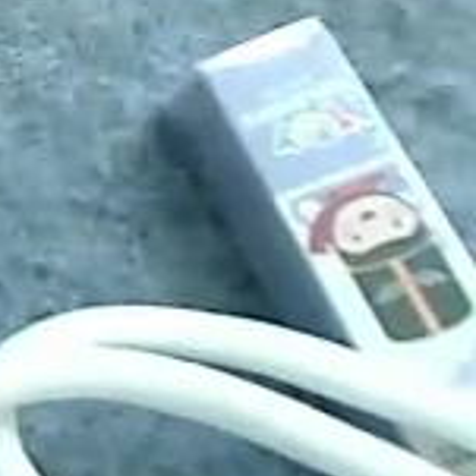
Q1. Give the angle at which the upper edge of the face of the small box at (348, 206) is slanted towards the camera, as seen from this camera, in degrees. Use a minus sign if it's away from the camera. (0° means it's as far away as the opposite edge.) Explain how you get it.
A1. Normal (right, down, forward): (0.29, -0.21, -0.93)
Result: -14

